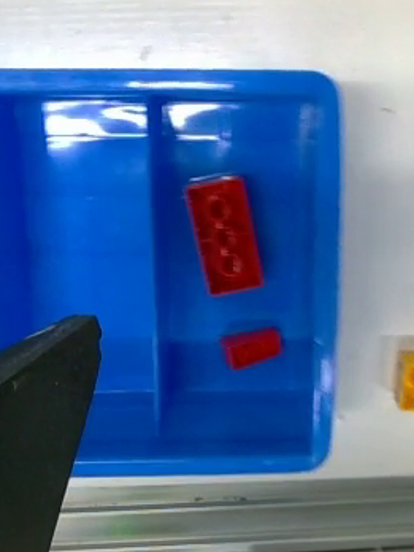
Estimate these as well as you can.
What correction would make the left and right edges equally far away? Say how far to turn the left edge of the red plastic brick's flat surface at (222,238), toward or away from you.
0 degrees

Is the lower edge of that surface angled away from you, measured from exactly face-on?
Yes

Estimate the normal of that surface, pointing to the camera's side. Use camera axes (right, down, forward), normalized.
x=-0.02, y=0.23, z=-0.97

